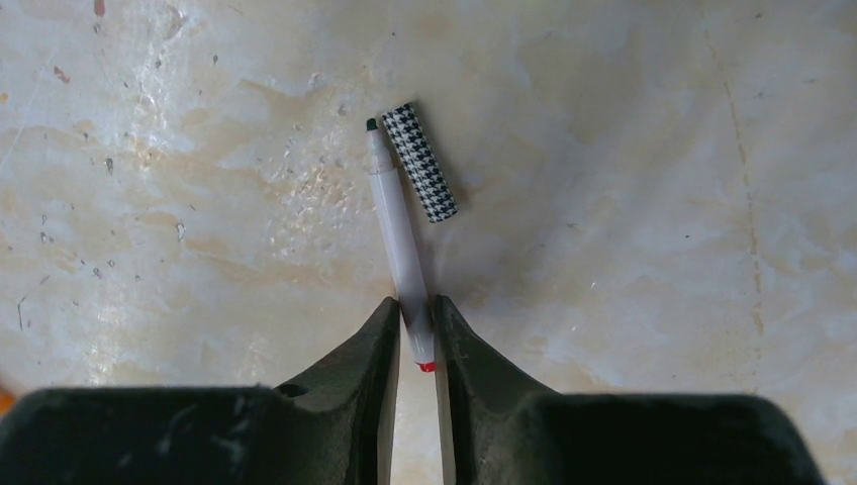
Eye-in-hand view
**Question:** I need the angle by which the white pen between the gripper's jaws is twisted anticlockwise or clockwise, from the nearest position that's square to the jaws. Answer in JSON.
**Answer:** {"direction": "anticlockwise", "degrees": 13}

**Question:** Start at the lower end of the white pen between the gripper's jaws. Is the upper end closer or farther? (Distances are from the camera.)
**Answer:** Closer.

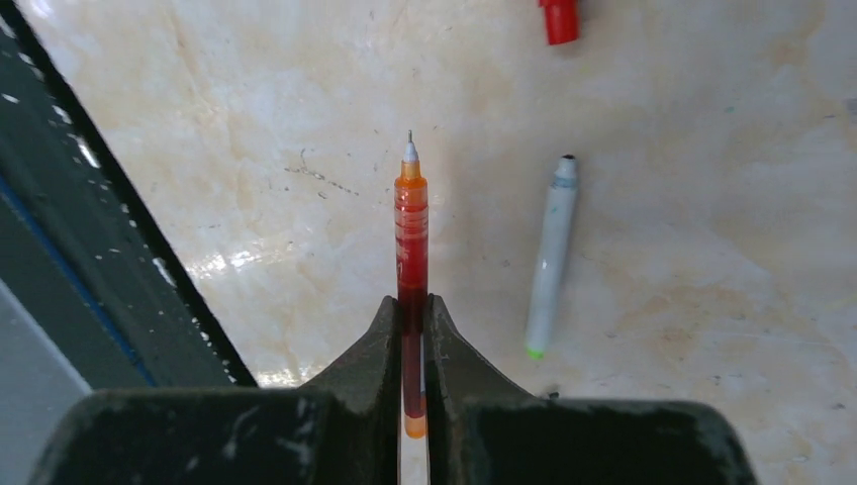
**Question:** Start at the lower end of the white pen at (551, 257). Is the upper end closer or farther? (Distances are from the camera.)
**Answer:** Closer.

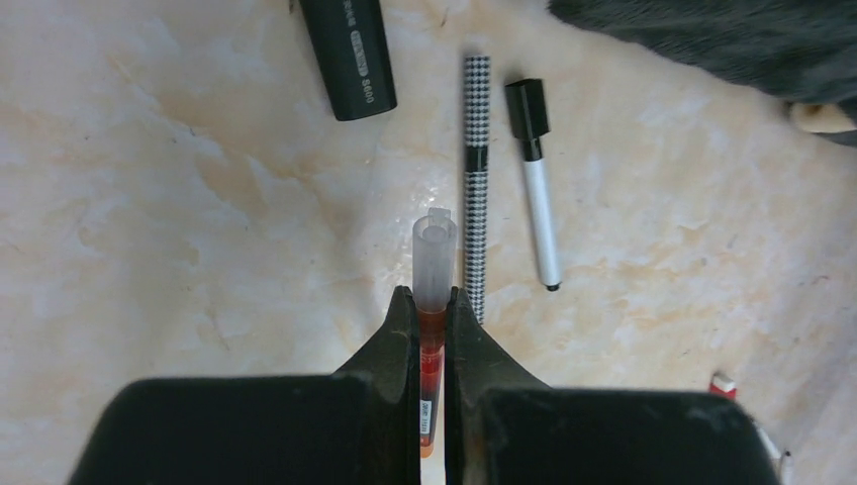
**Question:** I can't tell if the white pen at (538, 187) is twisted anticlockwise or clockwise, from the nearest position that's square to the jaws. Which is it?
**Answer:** Anticlockwise.

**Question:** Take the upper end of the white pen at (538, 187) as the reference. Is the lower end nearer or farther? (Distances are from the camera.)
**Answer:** Farther.

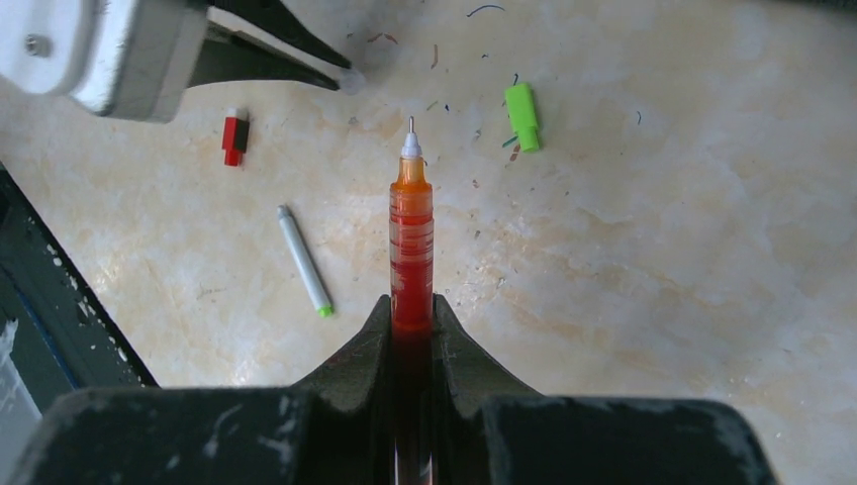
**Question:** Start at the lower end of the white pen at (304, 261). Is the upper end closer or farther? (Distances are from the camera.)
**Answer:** Farther.

